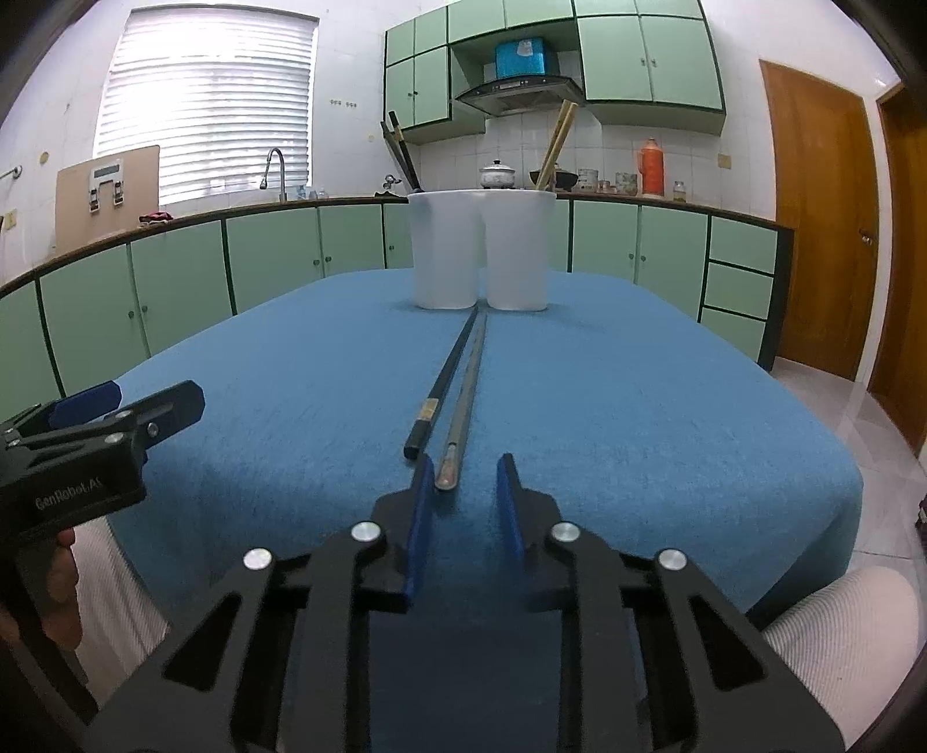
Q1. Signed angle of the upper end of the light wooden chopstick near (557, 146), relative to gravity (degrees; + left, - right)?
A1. -22

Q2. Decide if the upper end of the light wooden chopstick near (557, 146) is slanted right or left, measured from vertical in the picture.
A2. right

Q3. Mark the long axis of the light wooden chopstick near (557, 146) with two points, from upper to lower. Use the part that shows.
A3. (574, 102) and (539, 190)

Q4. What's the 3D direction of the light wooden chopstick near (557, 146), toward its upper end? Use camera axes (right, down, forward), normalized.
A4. (0.26, -0.64, -0.72)

